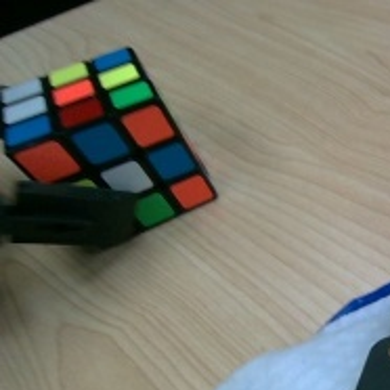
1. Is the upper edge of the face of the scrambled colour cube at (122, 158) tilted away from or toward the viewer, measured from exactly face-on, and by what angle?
26° toward
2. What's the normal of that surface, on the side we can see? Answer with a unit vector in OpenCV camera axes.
(0.21, 0.49, -0.84)
